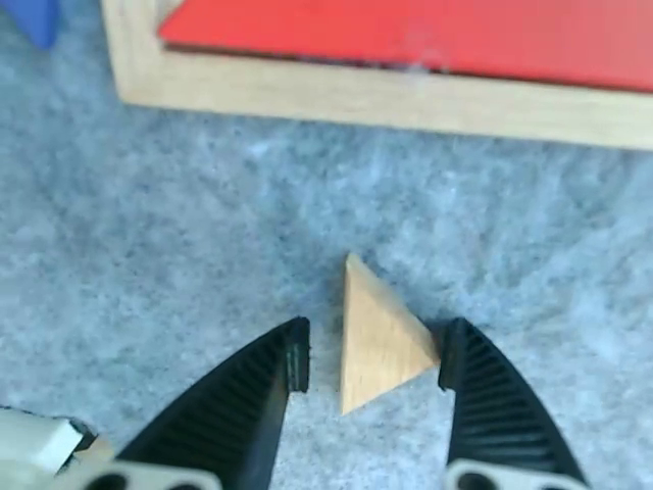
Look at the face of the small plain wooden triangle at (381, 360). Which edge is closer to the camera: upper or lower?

upper

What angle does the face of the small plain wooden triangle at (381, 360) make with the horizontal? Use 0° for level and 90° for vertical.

4°

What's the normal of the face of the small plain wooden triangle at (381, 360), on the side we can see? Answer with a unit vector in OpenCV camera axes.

(-0.15, 0.39, -0.91)

